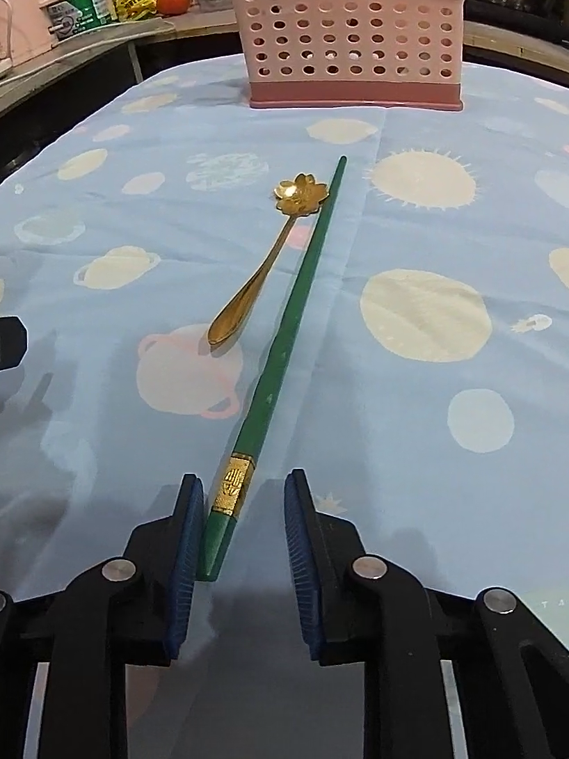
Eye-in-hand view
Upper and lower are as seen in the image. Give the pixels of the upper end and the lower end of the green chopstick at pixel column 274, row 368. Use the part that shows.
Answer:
column 344, row 156 and column 200, row 580
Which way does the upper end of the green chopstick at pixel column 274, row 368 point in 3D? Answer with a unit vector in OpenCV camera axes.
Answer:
(0.26, -0.81, 0.53)
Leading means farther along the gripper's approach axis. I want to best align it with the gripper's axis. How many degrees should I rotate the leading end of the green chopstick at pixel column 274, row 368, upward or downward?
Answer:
Turn it 43° downward
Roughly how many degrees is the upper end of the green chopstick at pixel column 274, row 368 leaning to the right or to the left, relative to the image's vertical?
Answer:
19° to the right
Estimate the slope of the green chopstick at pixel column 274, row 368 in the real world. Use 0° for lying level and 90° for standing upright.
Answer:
0°
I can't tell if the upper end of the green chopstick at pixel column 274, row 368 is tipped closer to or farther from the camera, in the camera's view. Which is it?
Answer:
Farther from the camera
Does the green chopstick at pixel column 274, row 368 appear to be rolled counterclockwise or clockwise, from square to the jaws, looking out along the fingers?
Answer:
Clockwise
